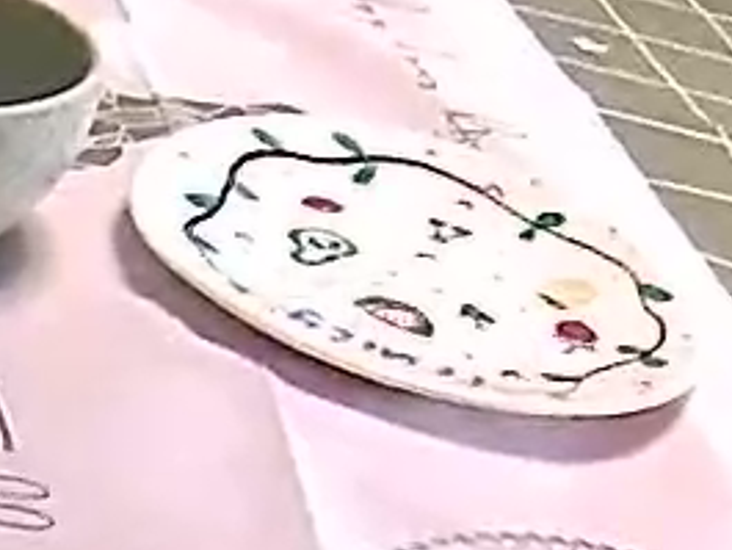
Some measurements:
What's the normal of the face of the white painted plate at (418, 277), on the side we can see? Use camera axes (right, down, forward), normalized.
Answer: [0.23, -0.87, -0.44]
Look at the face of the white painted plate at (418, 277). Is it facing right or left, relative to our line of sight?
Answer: Right.
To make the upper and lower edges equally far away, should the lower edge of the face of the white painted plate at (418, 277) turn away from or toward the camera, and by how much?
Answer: Turn it 63 degrees away from the camera.
